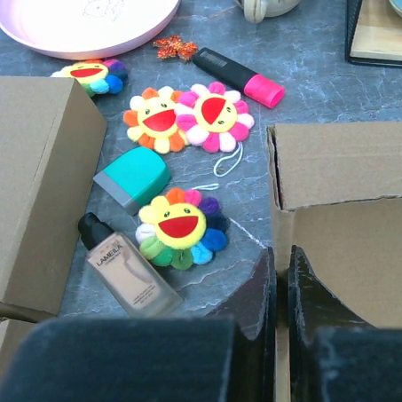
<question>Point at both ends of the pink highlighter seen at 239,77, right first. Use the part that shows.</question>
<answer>281,100 and 194,52</answer>
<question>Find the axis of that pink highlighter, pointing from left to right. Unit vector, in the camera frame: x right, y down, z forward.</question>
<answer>(0.70, 0.53, -0.48)</answer>
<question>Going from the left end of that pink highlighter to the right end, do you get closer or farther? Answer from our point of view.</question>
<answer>closer</answer>
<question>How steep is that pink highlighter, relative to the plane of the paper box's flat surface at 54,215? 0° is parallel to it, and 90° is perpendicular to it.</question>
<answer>53°</answer>
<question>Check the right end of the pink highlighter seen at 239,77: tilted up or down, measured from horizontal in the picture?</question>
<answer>down</answer>
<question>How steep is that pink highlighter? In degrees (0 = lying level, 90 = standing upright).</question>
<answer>3°</answer>
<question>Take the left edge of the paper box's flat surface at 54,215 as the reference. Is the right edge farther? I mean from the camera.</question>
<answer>yes</answer>
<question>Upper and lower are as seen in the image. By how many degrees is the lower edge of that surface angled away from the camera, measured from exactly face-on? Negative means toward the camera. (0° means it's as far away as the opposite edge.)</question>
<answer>1</answer>
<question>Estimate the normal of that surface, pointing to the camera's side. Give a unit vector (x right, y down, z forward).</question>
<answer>(0.98, 0.01, -0.22)</answer>
